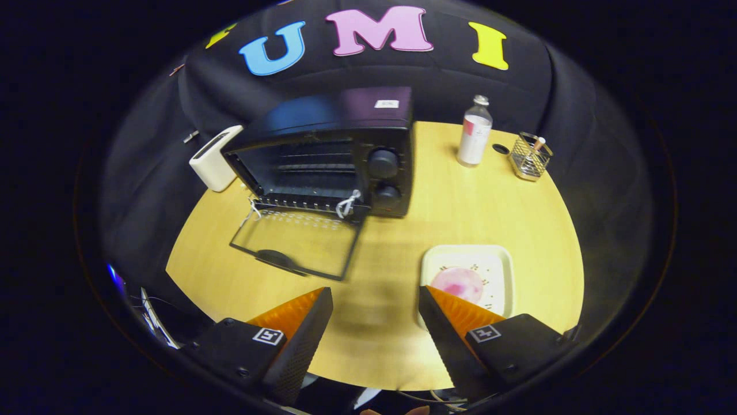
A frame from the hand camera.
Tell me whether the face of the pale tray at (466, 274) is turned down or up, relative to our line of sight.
Up

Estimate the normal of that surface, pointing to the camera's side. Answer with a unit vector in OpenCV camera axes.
x=-0.15, y=-0.65, z=-0.74

